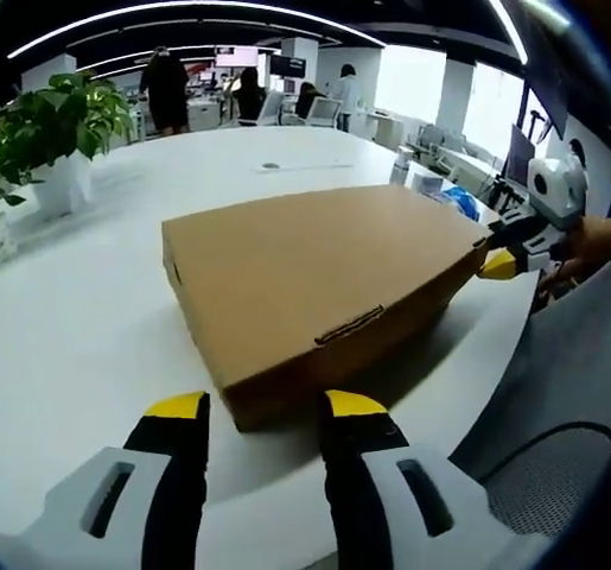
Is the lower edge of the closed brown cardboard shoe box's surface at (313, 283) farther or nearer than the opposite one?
nearer
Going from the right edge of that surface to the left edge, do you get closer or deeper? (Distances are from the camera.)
closer
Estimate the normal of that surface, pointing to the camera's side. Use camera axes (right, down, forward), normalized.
(0.12, -0.73, -0.68)
